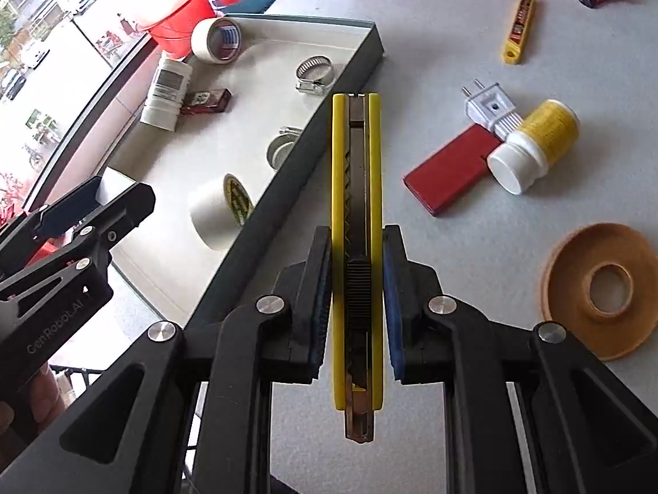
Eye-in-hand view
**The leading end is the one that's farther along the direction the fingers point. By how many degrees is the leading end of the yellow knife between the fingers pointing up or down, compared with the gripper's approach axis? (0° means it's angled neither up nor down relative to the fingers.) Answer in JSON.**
{"direction": "up", "degrees": 61}

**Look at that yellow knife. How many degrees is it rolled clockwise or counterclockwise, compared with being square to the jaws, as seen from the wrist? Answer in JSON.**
{"direction": "counterclockwise", "degrees": 1}

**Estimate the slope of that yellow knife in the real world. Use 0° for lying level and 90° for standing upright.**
20°

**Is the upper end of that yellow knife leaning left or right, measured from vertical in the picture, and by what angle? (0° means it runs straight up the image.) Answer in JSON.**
{"direction": "left", "degrees": 1}

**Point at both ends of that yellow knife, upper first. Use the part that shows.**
(354, 93) and (359, 442)

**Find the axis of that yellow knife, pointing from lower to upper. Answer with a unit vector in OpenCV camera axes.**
[0.00, -1.00, -0.04]

